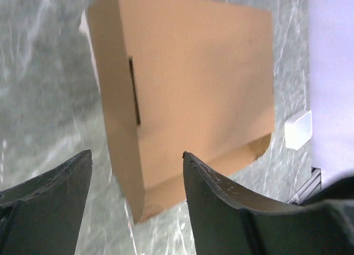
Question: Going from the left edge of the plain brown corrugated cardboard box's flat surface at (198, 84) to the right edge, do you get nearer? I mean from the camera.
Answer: Nope

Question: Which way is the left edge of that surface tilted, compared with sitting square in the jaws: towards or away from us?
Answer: Towards

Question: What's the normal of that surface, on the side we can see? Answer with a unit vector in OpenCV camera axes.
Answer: [0.69, 0.07, -0.72]

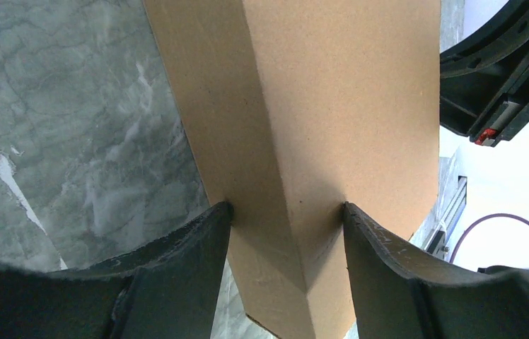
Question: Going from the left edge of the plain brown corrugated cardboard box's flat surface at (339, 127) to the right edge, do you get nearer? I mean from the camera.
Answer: Nope

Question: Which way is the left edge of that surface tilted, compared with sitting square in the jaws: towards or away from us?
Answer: Towards

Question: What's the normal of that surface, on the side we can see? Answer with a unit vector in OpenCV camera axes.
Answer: [0.67, 0.14, -0.73]

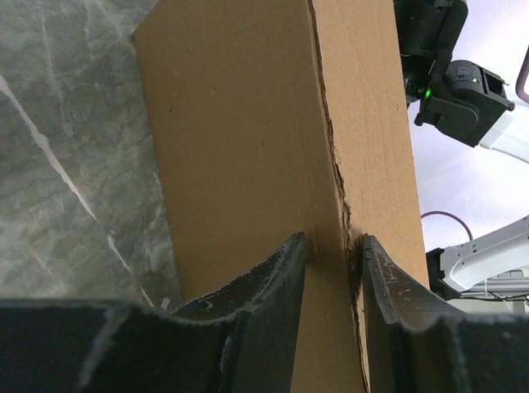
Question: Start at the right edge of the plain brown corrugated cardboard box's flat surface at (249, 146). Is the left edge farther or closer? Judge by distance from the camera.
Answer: Farther

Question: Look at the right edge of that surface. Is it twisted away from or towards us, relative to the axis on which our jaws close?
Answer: Towards

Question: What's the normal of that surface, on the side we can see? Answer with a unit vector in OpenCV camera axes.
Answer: [-0.81, 0.15, -0.56]

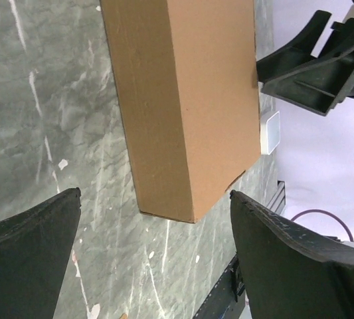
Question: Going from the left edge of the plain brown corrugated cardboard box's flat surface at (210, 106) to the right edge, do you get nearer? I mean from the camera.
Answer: Nope

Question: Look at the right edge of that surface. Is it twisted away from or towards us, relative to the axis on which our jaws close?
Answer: Away

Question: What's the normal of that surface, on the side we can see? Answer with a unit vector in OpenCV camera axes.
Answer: [0.84, 0.05, -0.54]

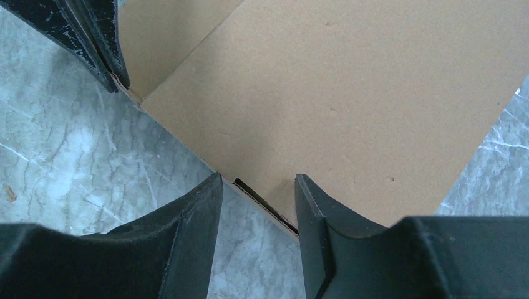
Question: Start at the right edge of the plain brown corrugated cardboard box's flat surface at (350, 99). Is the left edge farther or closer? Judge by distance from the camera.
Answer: Closer

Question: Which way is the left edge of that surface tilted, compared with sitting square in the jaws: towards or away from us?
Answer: Towards

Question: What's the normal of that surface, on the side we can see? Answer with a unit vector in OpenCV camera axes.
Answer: [0.24, 0.02, -0.97]

